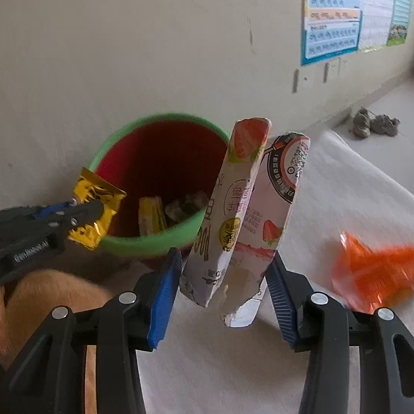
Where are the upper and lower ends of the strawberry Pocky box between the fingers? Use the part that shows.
(259, 116) and (192, 302)
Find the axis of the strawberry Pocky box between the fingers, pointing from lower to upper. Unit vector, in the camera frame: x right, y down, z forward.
x=0.33, y=-0.94, z=-0.13
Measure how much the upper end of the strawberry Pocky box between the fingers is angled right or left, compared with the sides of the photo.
Right by 20 degrees.
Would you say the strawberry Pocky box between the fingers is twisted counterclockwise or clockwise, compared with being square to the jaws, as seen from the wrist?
Clockwise.
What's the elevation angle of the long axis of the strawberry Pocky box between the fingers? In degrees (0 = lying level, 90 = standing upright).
33 degrees.
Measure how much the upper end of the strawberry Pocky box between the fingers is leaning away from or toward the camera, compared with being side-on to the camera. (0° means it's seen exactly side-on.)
Toward the camera by 8 degrees.
